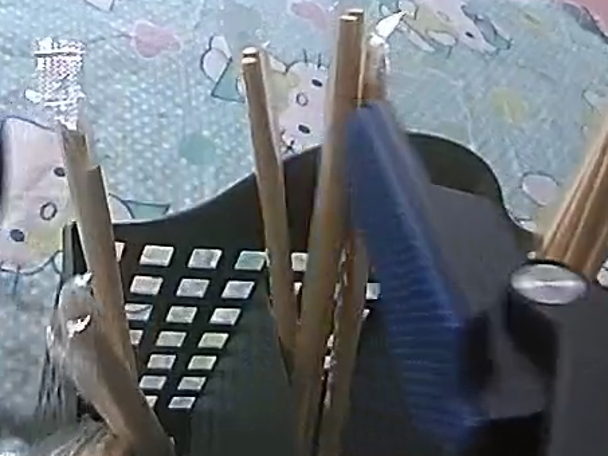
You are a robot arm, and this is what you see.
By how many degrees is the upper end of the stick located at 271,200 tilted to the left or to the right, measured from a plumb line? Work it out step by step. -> Ends: upper 252,47; lower 289,353
Axis, lower to upper (right, down, forward): [-0.09, -0.81, -0.58]
Up: [0.34, -0.63, -0.70]
Result: 27° left
